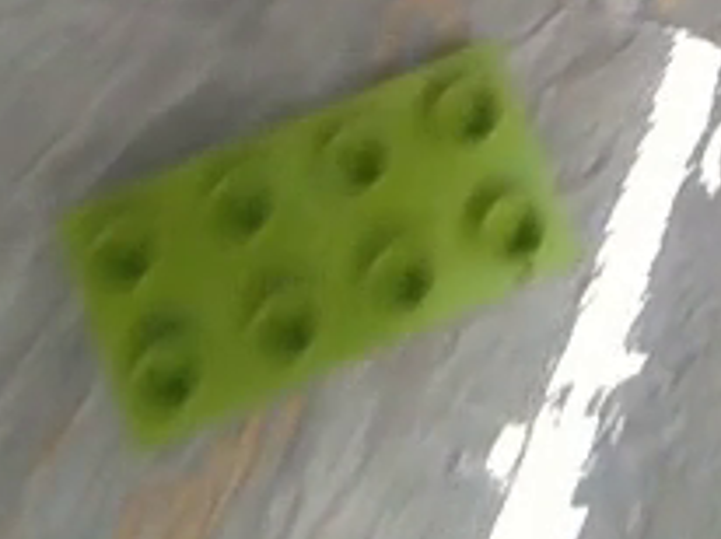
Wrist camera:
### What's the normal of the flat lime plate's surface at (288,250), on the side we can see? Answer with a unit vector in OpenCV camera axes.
(0.12, 0.21, -0.97)

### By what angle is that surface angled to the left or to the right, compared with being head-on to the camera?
Right by 4°.

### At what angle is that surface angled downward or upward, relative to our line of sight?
Down by 11°.

